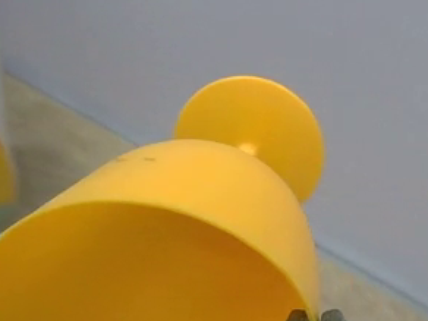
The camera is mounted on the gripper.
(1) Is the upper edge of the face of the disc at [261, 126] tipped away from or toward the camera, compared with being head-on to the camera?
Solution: Toward
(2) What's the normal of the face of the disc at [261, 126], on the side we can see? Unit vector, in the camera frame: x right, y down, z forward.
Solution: x=-0.02, y=0.23, z=-0.97
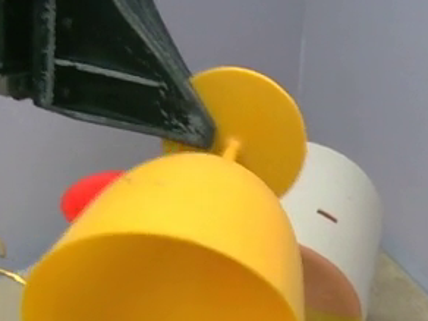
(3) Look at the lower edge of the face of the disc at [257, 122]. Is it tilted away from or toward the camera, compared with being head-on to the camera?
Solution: Away
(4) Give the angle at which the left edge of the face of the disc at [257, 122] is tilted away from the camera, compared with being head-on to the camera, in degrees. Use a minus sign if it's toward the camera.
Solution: 1
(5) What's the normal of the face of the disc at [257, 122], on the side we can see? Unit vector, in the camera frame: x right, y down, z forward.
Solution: x=-0.08, y=0.23, z=-0.97
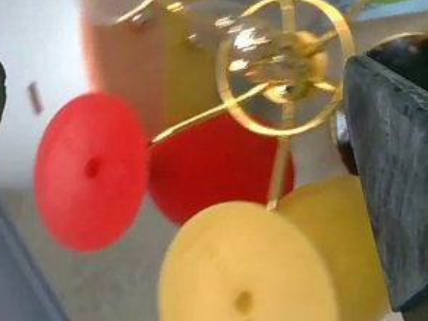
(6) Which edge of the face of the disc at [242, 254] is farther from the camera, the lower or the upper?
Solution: Lower
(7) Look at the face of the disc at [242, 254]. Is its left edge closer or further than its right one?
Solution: Further
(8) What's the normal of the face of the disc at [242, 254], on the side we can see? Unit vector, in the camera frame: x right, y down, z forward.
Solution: x=-0.41, y=0.12, z=-0.91
